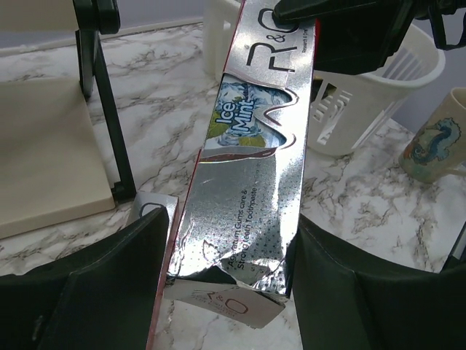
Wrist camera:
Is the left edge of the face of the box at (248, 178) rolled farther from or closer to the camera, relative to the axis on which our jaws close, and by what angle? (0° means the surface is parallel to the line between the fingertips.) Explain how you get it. Normal (right, down, forward): x=-0.02, y=-0.49, z=-0.87
Line between the fingertips: x=1.00, y=0.00, z=-0.01
Result: 1° farther
